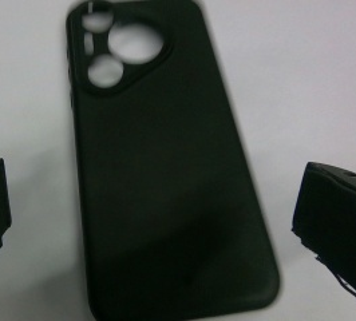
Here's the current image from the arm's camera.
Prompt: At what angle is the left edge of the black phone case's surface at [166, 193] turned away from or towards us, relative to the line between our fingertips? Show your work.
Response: Normal (right, down, forward): [0.20, -0.30, -0.93]
Line between the fingertips: [0.98, 0.00, 0.18]
Result: towards by 1 degree

